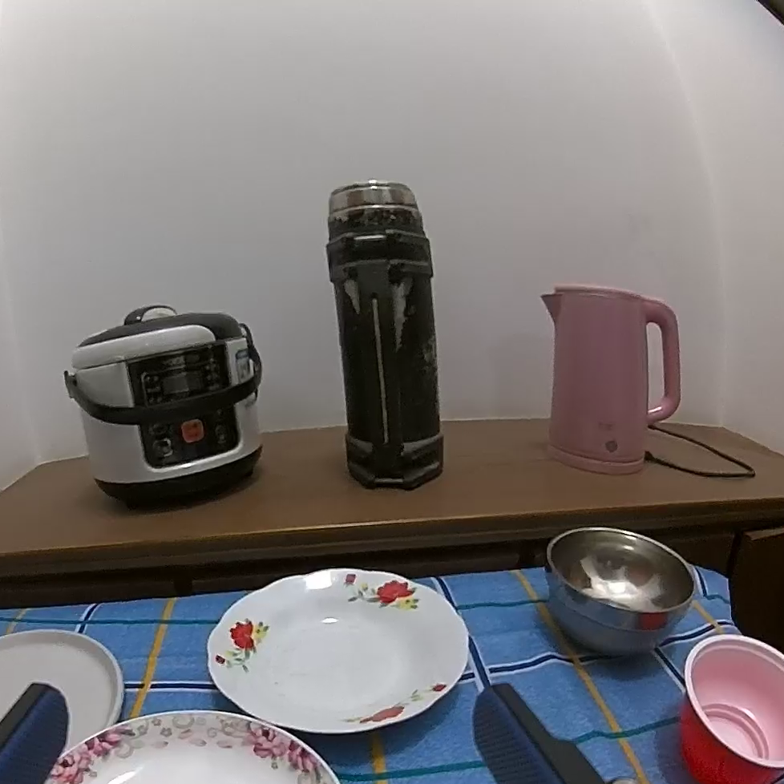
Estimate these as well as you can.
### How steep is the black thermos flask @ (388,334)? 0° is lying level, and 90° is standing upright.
88 degrees

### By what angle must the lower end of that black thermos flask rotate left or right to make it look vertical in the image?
turn it 5 degrees left

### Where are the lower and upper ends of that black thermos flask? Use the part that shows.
(397,490) and (369,180)

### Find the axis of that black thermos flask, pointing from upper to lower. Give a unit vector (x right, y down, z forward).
[0.05, 0.99, 0.15]

